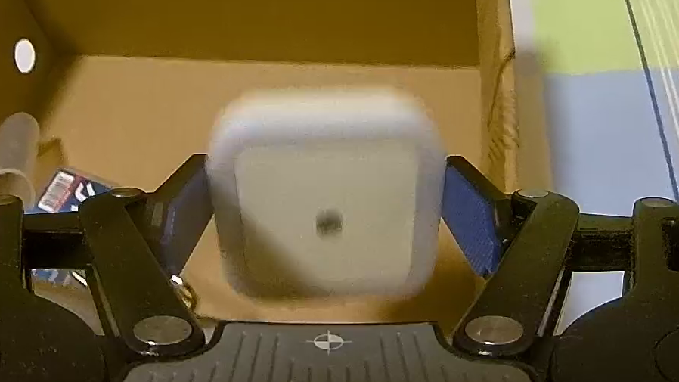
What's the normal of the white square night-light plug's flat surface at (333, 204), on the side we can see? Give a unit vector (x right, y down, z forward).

[0.10, 0.56, -0.82]

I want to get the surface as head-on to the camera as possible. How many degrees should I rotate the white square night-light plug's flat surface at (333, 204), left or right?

Turn it 7° left.

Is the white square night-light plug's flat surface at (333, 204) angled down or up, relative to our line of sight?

Down.

